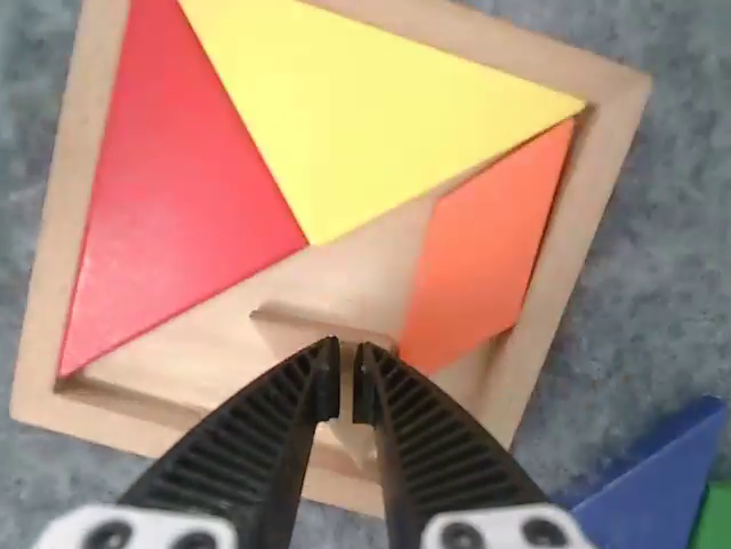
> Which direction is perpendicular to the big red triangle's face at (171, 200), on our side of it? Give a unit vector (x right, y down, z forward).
[0.00, 0.15, -0.99]
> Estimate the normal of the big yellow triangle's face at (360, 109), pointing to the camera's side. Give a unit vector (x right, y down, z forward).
[-0.01, 0.19, -0.98]
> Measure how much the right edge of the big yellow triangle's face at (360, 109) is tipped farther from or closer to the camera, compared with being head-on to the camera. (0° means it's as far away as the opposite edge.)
Closer to the camera by 1°.
